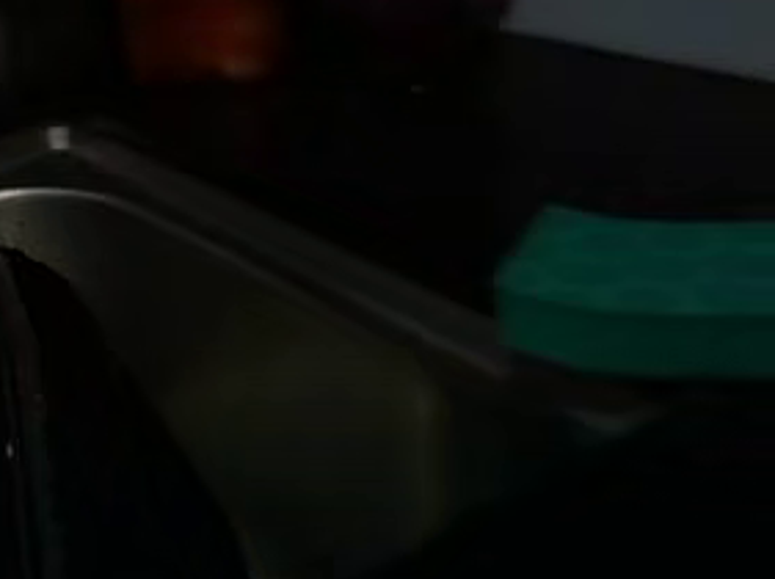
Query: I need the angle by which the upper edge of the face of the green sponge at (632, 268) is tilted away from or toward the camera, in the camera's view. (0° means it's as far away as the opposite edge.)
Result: 58 degrees away.
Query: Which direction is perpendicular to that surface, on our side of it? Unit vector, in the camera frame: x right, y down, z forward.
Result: [-0.07, -0.84, -0.54]
